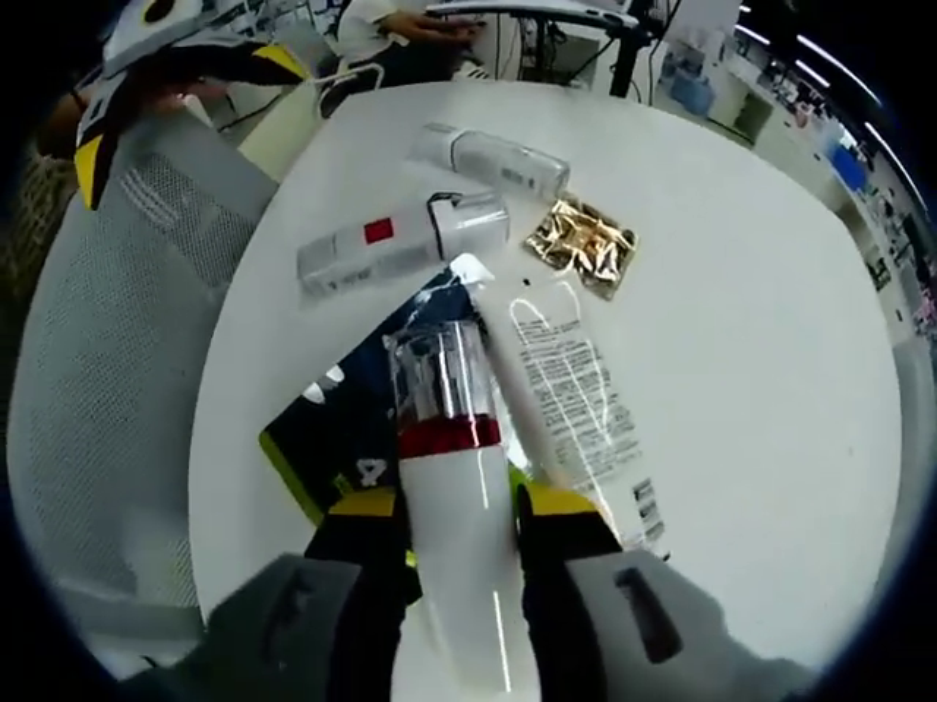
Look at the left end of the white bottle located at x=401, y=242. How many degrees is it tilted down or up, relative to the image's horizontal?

down by 18°

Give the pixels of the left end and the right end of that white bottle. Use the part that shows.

x=299, y=280 and x=507, y=214

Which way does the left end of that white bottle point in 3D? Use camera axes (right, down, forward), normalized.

x=-0.95, y=0.31, z=-0.09

